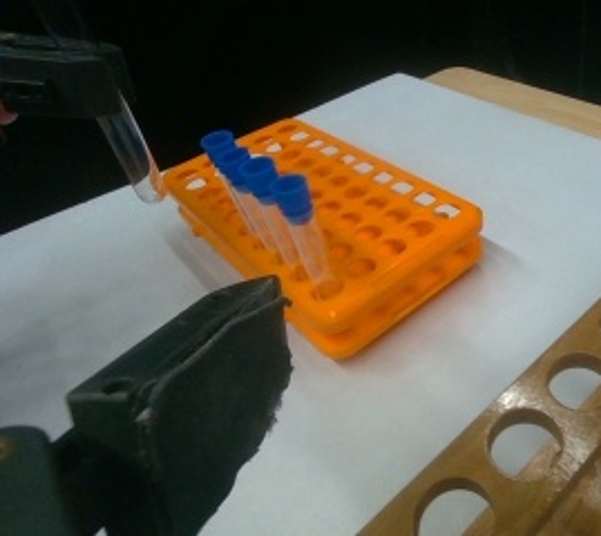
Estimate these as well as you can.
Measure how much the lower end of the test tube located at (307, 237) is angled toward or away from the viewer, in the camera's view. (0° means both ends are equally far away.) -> 42° away from the viewer
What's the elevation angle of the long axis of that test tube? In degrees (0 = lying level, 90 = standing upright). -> 83°
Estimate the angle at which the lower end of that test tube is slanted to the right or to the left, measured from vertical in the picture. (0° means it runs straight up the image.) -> 21° to the right
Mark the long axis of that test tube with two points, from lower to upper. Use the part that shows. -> (330, 297) and (284, 176)
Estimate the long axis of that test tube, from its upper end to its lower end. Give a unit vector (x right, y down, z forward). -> x=0.26, y=0.67, z=0.70
